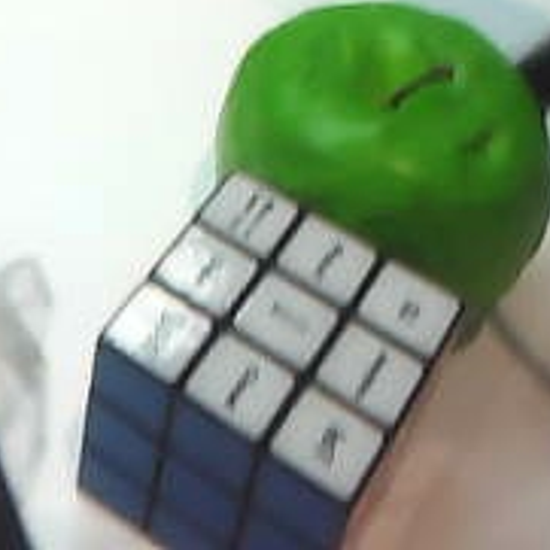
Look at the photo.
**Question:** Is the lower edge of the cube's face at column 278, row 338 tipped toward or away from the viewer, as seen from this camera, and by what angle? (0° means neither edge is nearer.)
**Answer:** 35 degrees toward

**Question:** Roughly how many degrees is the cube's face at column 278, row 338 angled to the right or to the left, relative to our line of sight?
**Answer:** 12 degrees right

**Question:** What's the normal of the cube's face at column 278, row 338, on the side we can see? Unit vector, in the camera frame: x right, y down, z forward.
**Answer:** [0.17, -0.59, -0.79]

